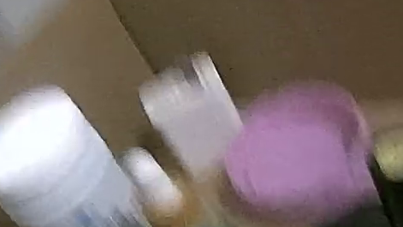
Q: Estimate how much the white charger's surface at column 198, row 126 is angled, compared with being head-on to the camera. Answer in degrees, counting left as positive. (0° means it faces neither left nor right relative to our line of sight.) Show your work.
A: Normal (right, down, forward): (0.01, 0.47, -0.88)
Result: 0
